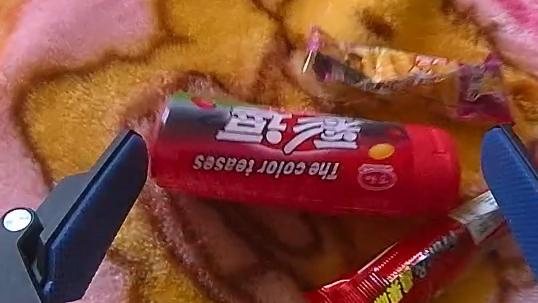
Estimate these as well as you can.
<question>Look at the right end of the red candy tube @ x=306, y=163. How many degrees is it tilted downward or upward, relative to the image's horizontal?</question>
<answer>6 degrees downward</answer>
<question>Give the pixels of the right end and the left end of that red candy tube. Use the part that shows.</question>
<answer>x=461, y=172 and x=152, y=140</answer>
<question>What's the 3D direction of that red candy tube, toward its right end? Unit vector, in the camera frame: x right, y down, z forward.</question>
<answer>(0.99, 0.12, 0.03)</answer>
